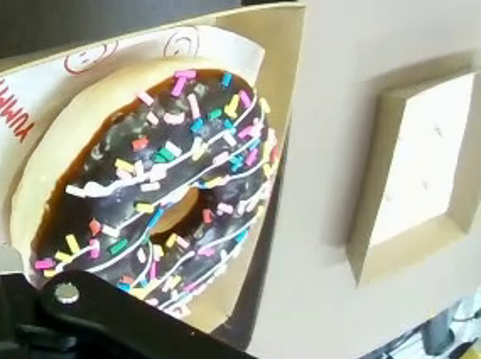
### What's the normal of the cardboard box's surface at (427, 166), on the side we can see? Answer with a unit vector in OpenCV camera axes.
x=0.50, y=0.48, z=-0.72

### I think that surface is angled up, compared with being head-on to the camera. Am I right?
no

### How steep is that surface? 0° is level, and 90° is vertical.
0°

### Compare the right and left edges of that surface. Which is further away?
the right edge

